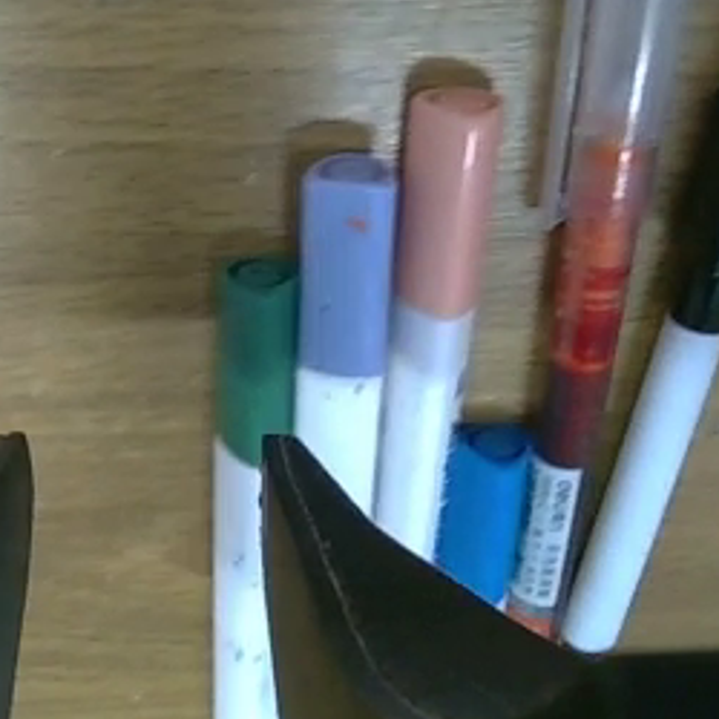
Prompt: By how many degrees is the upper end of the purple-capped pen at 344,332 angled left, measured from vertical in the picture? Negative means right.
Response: -2

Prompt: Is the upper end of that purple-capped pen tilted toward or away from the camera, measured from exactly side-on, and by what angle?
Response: 32 degrees toward the camera.

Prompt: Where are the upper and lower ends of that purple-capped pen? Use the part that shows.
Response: 352,153 and 336,511

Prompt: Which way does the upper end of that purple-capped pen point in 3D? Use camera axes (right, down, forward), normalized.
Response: x=0.04, y=-0.85, z=-0.53

